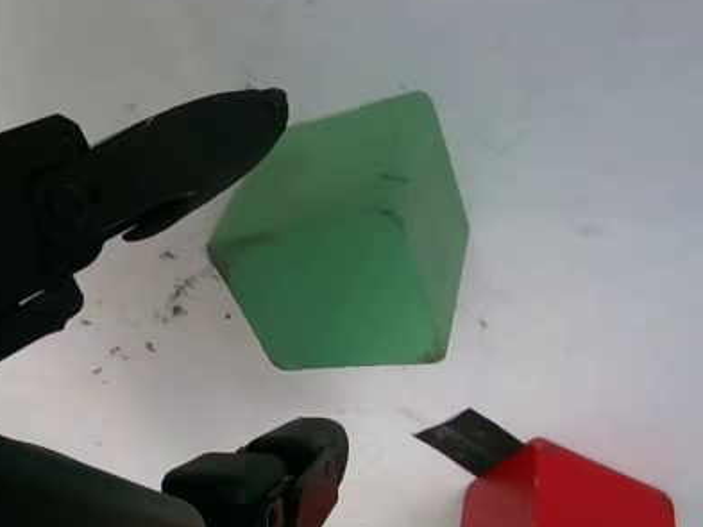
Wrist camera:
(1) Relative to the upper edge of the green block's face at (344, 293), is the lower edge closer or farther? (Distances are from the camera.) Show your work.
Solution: Normal (right, down, forward): [-0.20, 0.60, -0.77]
Result: farther
